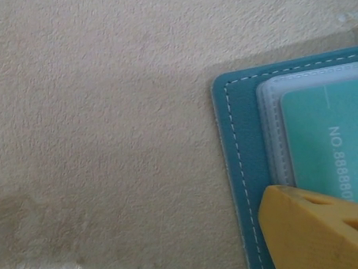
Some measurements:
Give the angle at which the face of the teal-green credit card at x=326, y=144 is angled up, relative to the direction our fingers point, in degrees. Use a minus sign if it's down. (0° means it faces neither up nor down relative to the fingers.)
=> 27
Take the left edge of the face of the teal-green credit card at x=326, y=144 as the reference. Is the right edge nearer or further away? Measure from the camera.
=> Further away
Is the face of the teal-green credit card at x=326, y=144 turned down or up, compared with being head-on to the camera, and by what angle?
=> Down by 8°
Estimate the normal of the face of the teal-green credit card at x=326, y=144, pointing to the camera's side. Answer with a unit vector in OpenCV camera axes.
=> (0.12, 0.12, -0.99)
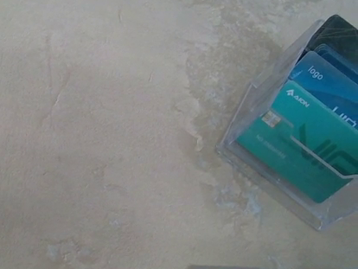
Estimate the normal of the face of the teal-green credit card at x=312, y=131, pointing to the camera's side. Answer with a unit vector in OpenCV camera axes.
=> (-0.03, 0.28, -0.96)
